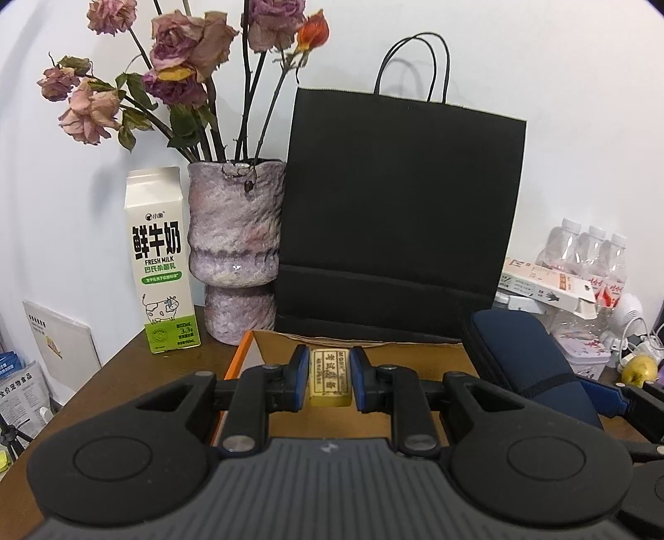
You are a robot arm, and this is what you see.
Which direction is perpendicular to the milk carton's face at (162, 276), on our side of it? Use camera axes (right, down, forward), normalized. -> x=0.50, y=0.34, z=-0.80
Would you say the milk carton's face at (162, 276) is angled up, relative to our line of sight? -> no
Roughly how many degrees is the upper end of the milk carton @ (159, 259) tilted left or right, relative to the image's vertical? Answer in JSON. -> {"direction": "left", "degrees": 7}
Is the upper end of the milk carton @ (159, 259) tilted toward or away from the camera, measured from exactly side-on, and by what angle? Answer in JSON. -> {"direction": "toward", "degrees": 17}
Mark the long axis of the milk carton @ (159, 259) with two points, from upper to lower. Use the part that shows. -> (152, 168) and (175, 350)
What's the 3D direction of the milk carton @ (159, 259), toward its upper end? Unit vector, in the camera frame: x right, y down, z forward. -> x=0.05, y=-0.94, z=-0.34
